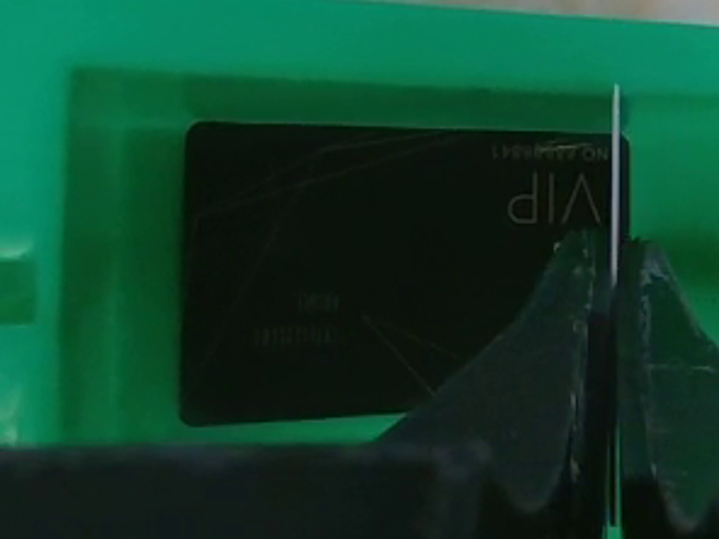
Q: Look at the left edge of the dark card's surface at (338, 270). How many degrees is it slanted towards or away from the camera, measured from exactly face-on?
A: towards by 5 degrees
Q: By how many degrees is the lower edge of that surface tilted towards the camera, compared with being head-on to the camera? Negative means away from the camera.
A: -5
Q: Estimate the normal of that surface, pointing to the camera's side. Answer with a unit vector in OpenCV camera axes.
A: (0.11, 0.08, -0.99)
